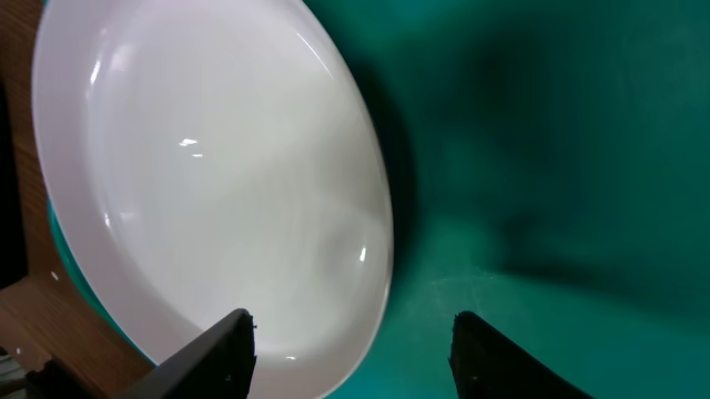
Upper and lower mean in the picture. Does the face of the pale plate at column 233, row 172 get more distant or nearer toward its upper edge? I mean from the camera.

nearer

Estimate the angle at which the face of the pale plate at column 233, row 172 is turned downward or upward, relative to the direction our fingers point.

upward by 7°

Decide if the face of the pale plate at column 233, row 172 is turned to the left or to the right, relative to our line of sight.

to the left

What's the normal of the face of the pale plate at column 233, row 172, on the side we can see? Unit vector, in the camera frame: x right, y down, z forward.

(-0.43, 0.27, -0.86)

